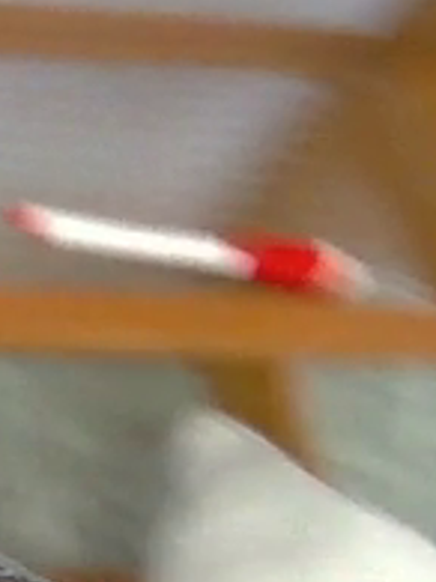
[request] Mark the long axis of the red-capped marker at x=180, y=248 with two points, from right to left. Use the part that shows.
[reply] x=374, y=275 and x=5, y=223
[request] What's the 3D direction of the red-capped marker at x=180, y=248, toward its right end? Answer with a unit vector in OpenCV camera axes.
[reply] x=0.87, y=0.14, z=0.47
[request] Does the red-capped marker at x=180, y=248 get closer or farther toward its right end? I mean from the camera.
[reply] farther
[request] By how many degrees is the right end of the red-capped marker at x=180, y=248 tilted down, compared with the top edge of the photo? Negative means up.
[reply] 8
